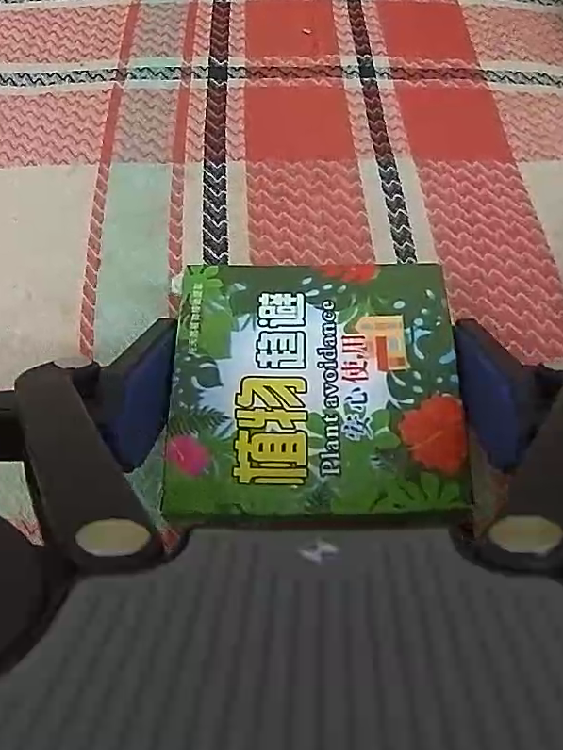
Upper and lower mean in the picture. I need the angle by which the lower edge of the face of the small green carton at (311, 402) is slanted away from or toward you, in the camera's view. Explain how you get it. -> Normal (right, down, forward): x=-0.01, y=-0.39, z=-0.92
Result: Toward by 21 deg
